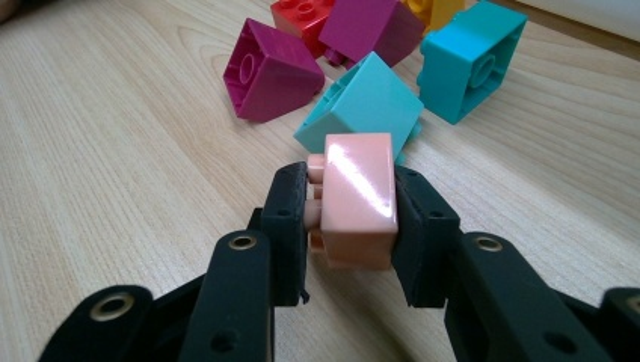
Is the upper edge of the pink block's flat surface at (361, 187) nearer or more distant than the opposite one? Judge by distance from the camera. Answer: more distant
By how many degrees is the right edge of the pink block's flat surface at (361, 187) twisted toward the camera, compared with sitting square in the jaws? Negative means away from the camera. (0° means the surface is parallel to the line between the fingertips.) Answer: 6
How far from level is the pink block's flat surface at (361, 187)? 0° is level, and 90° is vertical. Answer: 8 deg
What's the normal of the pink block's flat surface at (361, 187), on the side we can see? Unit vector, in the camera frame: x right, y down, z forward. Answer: x=-0.09, y=-0.42, z=-0.90
